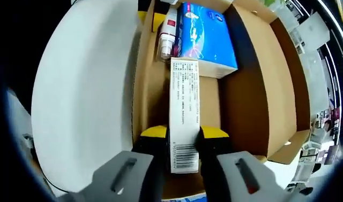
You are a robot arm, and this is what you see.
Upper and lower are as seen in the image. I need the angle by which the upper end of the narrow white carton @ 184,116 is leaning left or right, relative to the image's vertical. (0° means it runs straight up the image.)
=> 1° right
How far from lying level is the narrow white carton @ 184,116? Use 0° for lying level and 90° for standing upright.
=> 7°
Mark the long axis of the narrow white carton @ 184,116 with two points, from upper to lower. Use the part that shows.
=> 185,57 and 182,173
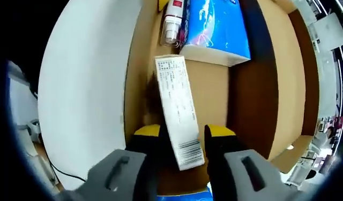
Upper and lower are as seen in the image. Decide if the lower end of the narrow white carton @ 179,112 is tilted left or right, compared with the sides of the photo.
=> right
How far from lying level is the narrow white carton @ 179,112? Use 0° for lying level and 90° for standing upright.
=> 4°
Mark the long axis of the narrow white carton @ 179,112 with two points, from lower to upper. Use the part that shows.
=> 191,168 and 167,54
